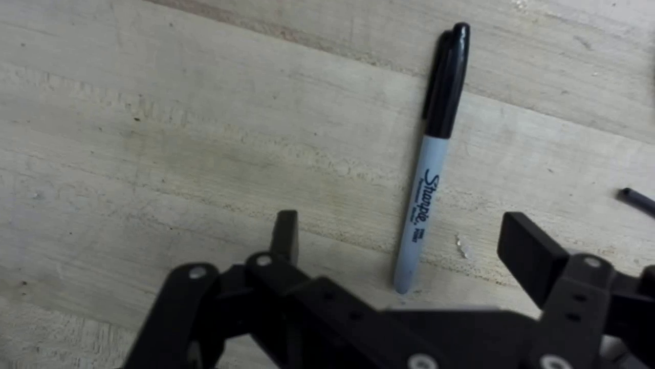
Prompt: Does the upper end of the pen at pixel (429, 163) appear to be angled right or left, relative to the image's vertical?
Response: right

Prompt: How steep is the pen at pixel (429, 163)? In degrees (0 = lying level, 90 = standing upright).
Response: 1°

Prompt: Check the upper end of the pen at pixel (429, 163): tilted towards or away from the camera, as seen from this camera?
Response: towards

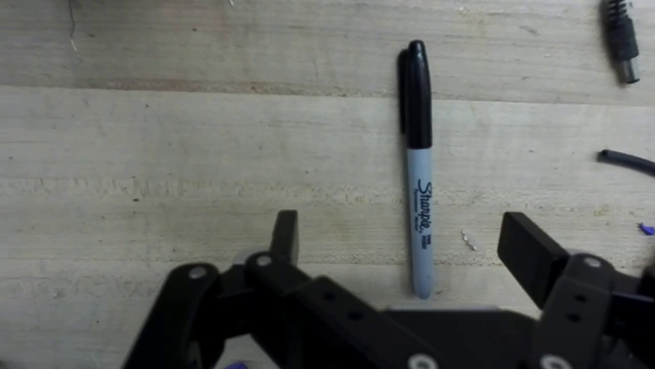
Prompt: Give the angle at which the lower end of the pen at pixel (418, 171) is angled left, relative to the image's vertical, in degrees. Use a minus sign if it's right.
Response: -3

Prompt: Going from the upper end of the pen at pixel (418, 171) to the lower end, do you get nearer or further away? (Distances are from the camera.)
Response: further away

